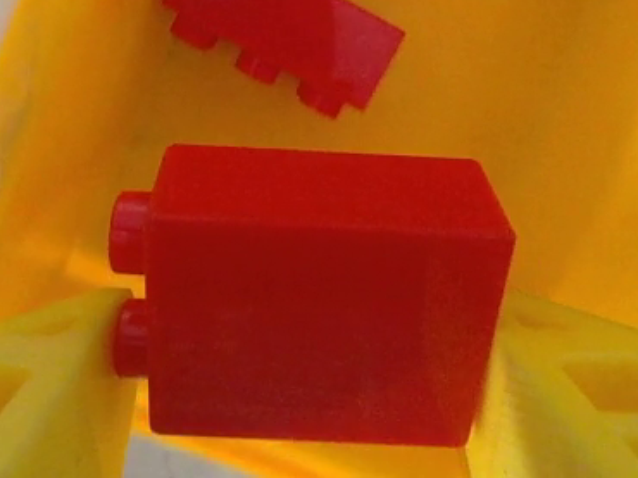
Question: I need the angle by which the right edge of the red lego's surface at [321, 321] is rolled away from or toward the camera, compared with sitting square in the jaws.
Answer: toward by 2°

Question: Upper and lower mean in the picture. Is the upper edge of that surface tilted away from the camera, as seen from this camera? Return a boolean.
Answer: false

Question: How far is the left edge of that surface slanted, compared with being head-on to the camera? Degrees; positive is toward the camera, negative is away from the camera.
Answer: 0

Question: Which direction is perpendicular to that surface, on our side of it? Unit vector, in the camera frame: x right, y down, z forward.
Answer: [0.00, 0.53, -0.85]

